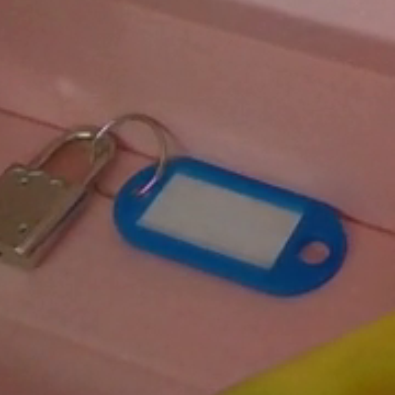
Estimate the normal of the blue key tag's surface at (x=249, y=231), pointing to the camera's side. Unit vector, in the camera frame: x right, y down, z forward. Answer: x=-0.36, y=-0.27, z=-0.89
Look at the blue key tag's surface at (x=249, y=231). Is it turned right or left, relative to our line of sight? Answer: left
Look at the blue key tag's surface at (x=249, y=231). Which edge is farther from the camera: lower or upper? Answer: the upper edge
